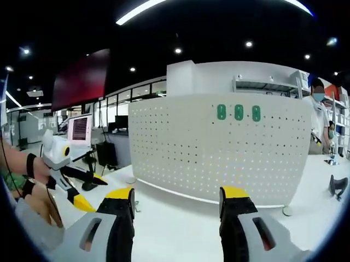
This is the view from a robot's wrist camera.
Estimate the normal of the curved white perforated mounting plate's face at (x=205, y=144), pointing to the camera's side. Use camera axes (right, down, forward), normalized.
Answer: x=-0.48, y=0.10, z=-0.87
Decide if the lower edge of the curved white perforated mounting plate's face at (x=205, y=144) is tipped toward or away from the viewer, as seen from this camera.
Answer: away from the viewer
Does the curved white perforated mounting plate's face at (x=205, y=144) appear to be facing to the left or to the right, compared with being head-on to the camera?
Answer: to the left
